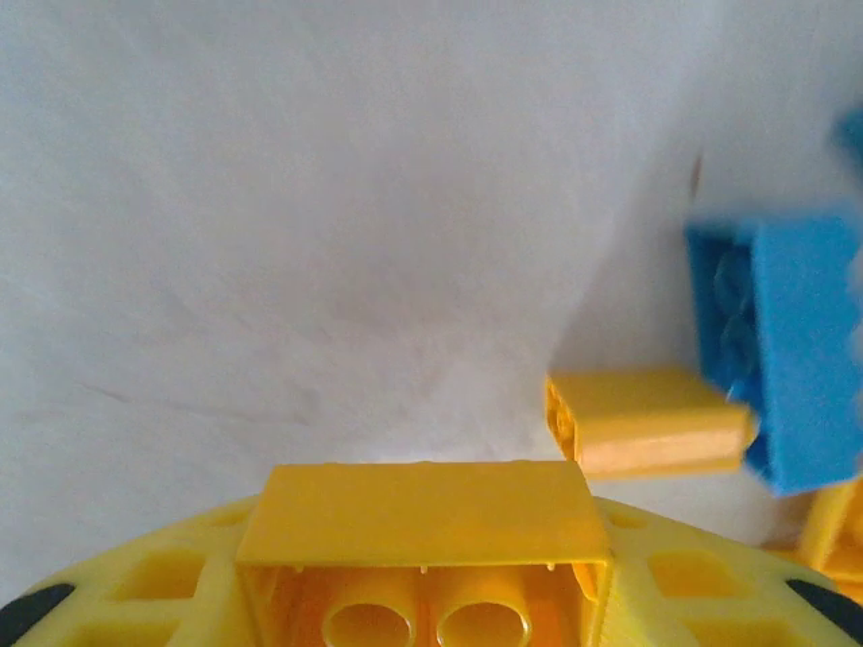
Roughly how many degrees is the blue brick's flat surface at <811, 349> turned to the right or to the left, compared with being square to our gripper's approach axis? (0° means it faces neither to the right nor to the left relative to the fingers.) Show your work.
Normal (right, down, forward): x=0.01, y=0.23, z=-0.97
Fingers: x=-0.02, y=-0.44, z=0.90
Result: 0 degrees

